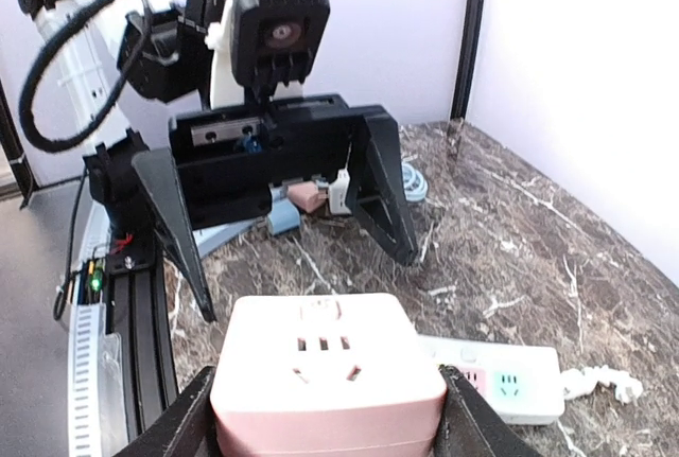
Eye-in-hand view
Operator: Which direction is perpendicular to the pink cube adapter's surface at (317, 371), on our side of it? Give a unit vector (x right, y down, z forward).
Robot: (0.04, -0.96, -0.29)
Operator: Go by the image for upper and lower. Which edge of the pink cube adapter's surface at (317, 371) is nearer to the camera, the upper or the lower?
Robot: the lower edge
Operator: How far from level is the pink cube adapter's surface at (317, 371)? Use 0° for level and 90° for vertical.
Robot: 24°
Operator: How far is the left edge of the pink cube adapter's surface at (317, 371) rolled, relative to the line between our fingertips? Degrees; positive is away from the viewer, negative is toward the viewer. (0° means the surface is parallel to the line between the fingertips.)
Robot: -2
